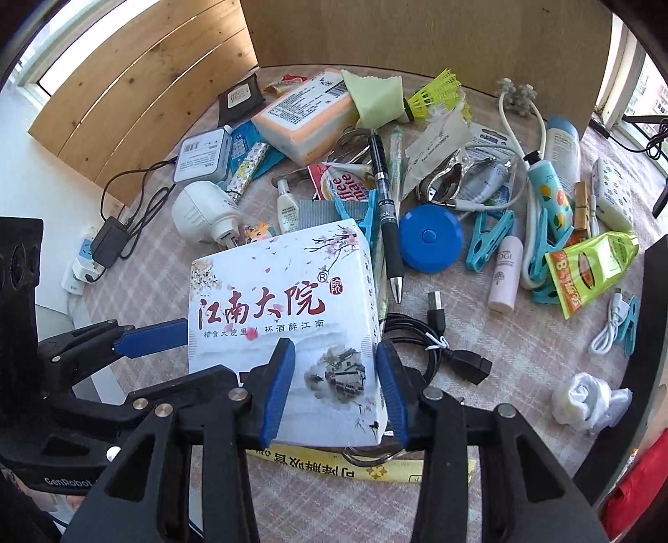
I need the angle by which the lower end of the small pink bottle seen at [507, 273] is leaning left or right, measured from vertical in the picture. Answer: 11° left
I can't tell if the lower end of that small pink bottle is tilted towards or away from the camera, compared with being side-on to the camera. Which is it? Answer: Towards
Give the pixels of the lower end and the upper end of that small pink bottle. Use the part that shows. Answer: [498, 312] and [513, 234]
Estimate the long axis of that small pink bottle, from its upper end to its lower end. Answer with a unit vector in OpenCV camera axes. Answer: (-0.41, 0.89, -0.22)
